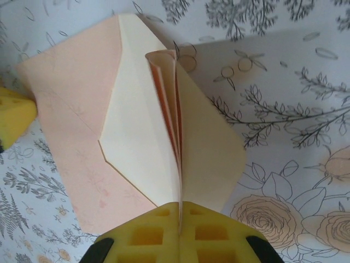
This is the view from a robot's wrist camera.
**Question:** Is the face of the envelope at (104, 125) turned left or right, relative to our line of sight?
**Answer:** Left.

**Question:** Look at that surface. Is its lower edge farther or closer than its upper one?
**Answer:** Farther.

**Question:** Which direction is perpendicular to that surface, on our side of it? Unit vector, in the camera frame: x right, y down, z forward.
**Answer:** (-0.41, 0.32, -0.86)

